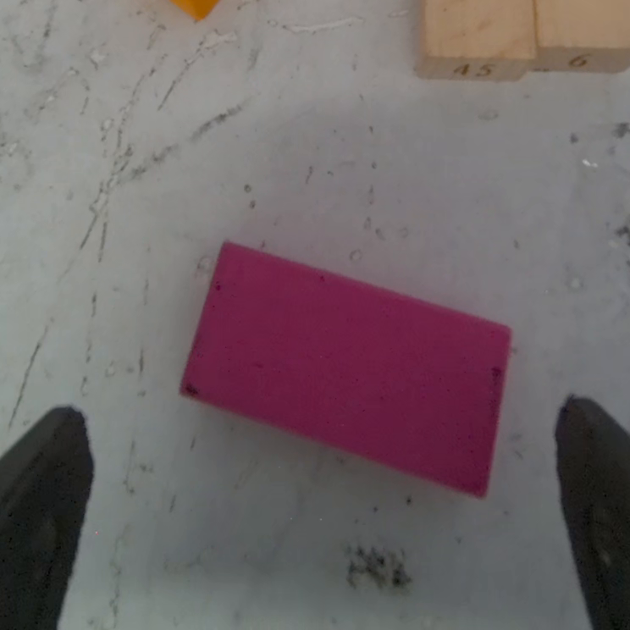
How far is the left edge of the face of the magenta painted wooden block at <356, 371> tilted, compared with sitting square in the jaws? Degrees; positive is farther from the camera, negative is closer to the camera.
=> 4
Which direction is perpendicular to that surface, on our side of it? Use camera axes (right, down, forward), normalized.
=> [-0.06, 0.02, -1.00]
